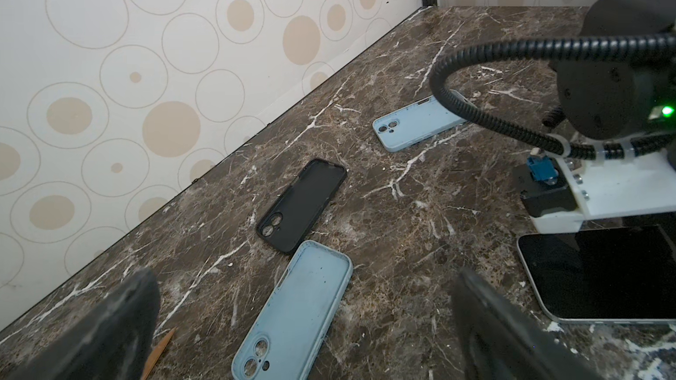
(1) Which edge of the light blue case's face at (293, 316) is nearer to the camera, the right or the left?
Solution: The right edge
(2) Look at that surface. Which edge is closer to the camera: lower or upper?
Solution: The lower edge
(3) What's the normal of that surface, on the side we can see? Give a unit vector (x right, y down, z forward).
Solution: [-0.28, -0.63, -0.72]
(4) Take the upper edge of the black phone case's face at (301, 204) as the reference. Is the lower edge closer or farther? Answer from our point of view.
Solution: Closer
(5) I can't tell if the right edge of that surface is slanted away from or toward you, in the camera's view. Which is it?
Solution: Toward me
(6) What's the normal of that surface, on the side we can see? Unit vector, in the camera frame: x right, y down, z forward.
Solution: [-0.28, -0.63, -0.72]
